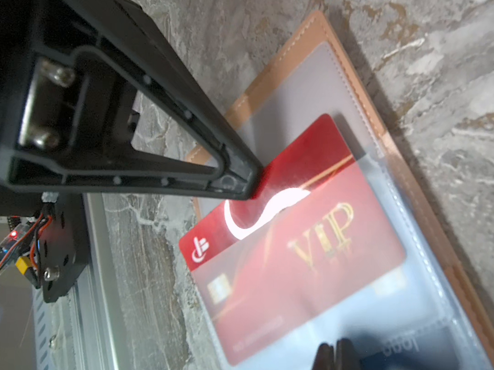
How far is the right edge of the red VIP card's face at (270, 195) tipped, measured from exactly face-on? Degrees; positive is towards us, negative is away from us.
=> 42
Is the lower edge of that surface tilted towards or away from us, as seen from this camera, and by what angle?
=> towards us by 7°
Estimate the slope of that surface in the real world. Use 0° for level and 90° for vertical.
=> 2°
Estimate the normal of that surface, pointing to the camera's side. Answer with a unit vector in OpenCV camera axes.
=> [-0.72, -0.12, -0.68]
